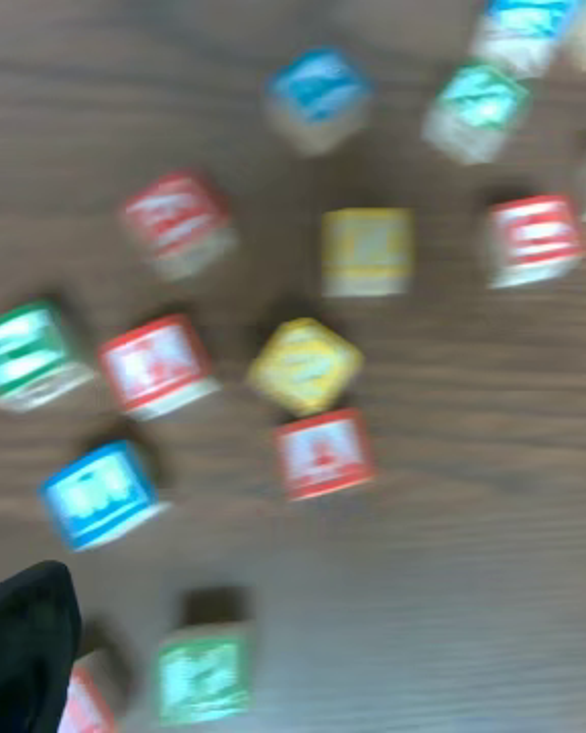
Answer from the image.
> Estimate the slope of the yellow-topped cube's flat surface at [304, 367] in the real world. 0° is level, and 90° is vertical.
1 deg
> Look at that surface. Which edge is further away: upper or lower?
upper
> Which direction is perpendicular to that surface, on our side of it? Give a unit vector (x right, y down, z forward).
x=-0.05, y=-0.19, z=-0.98
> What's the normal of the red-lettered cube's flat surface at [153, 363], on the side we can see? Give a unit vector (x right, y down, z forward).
x=-0.05, y=-0.19, z=-0.98
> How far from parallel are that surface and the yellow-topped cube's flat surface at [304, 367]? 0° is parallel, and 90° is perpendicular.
0 deg
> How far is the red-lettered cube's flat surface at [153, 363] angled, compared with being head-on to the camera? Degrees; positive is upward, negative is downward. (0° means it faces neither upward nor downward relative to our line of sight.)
12
